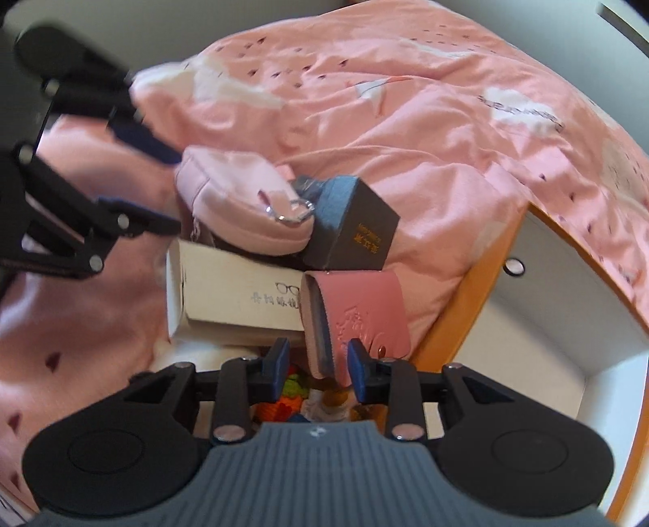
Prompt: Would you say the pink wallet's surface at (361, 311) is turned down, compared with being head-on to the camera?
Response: no

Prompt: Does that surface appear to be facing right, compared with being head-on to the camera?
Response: yes

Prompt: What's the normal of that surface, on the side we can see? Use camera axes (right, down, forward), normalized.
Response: x=0.68, y=-0.29, z=-0.67

